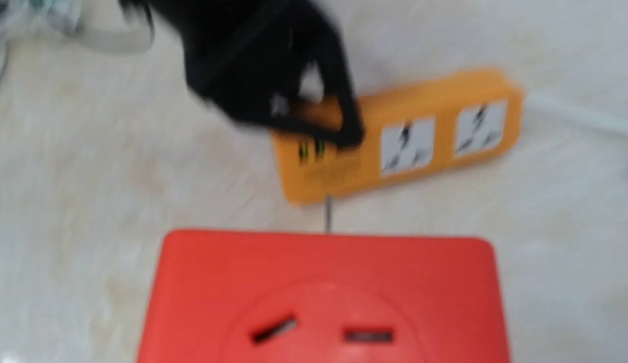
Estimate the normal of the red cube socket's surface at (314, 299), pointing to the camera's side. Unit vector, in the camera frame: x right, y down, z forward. x=-0.02, y=-0.61, z=-0.79
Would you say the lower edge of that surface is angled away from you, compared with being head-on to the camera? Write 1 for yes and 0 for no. 0
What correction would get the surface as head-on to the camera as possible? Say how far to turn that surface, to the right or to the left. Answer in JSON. {"turn": "right", "degrees": 1}
